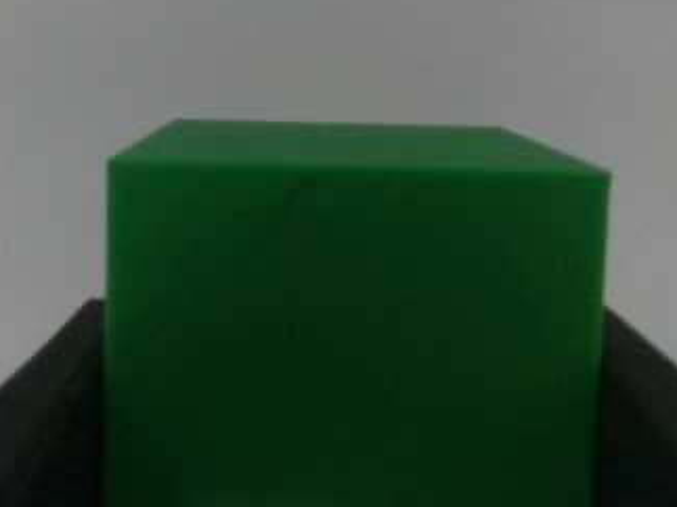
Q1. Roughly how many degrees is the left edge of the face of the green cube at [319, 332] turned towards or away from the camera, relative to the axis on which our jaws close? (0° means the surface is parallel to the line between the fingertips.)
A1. towards the camera by 2 degrees

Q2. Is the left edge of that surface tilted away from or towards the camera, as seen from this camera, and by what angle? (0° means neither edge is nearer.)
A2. towards the camera by 4 degrees

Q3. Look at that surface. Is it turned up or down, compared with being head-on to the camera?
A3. down

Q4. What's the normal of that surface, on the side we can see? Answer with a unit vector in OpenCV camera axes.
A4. x=0.08, y=0.18, z=-0.98

